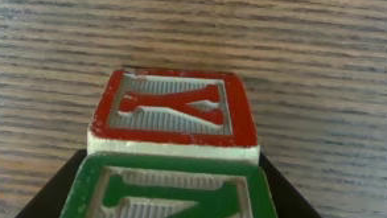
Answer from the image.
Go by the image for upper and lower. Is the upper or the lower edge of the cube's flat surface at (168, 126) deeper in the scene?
the upper edge
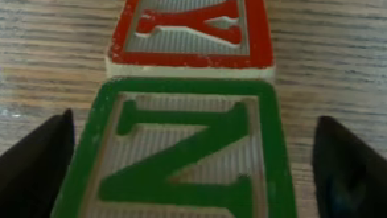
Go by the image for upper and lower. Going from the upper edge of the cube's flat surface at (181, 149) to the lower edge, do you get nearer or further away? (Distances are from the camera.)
nearer
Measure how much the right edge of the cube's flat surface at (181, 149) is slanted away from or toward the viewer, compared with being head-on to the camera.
3° toward the viewer
